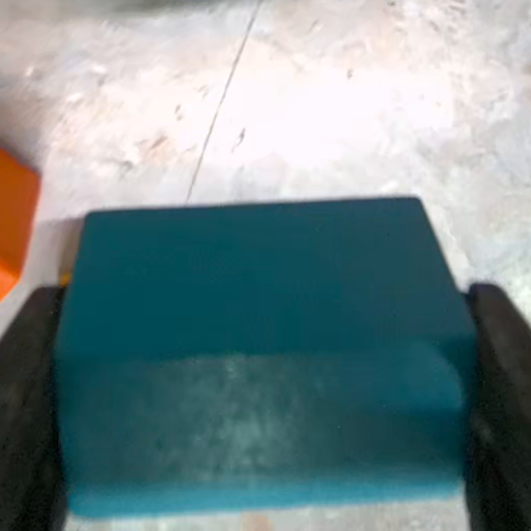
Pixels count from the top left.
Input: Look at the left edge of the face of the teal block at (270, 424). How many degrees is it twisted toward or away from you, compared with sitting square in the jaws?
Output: Toward me by 5°
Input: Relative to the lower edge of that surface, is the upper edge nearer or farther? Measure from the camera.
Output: Nearer
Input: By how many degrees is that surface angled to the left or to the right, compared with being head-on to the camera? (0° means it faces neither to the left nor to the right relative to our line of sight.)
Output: To the right by 7°
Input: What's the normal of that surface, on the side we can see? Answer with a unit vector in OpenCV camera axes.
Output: x=0.08, y=0.52, z=-0.85
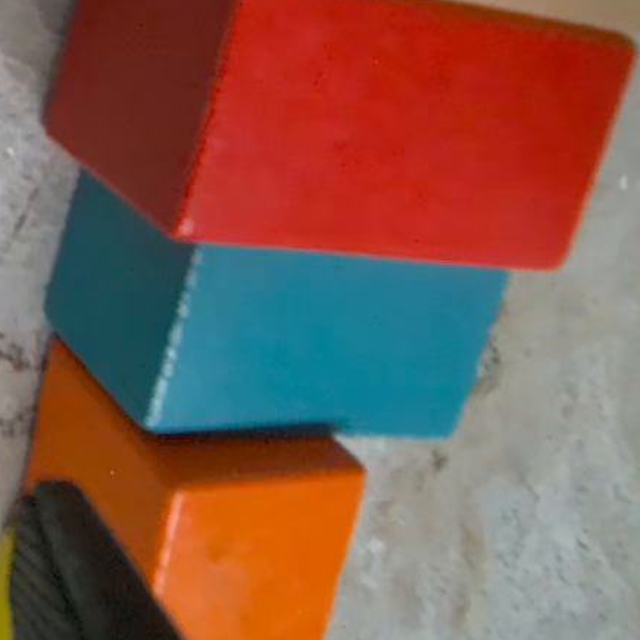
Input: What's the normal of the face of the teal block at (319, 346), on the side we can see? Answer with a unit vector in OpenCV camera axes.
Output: x=0.62, y=0.48, z=-0.62
